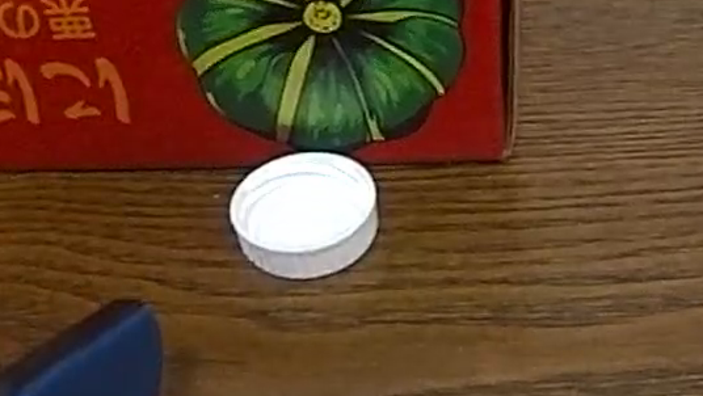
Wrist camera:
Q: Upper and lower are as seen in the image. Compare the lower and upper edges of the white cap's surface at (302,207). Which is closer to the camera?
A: the lower edge
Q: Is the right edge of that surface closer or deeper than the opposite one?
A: closer
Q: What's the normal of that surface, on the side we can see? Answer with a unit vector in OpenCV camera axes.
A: [-0.15, -0.70, -0.69]
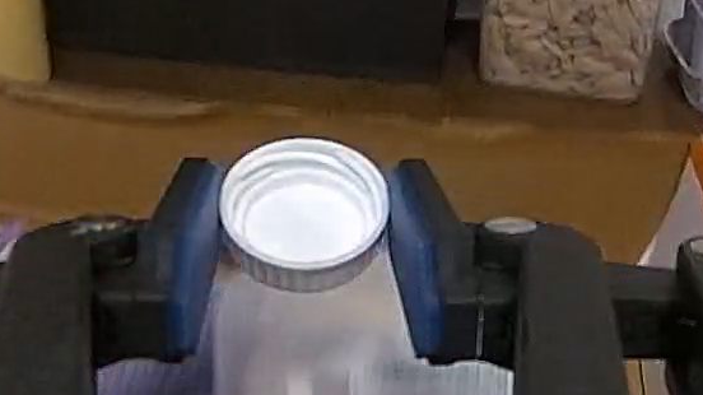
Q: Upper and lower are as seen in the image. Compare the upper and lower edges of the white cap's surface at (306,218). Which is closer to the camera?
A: the lower edge
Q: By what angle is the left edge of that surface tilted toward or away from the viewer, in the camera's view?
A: 0 degrees
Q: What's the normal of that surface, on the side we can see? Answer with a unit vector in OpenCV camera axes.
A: [0.04, -0.42, -0.90]
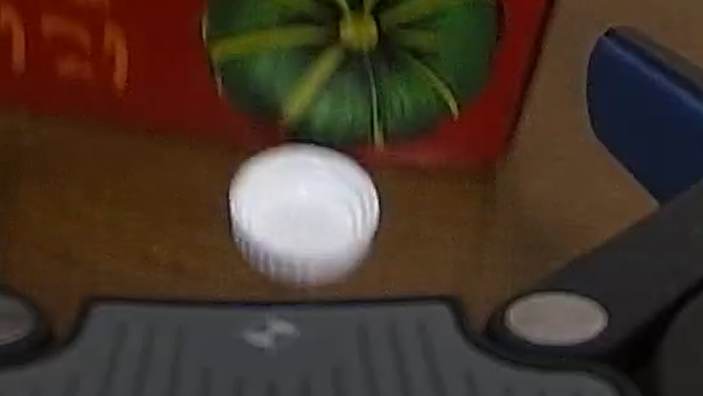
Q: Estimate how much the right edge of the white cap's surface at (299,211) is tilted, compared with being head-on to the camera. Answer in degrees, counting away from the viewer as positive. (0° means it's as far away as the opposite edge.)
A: 2
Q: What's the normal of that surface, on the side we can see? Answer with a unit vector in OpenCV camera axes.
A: [0.06, -0.59, -0.80]
